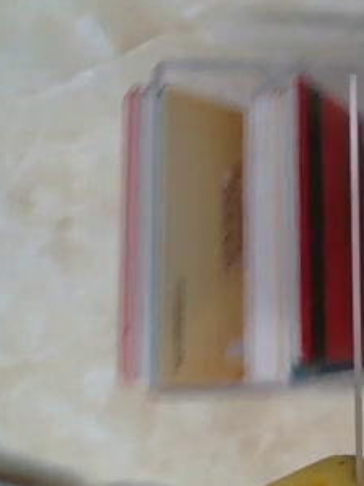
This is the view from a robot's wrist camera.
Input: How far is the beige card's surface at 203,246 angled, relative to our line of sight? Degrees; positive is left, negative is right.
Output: -40
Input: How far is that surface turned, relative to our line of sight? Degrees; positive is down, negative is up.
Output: -9
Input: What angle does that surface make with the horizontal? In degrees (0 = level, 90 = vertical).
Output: 57°
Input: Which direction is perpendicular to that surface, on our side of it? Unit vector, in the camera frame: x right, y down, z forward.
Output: (0.62, -0.13, -0.78)
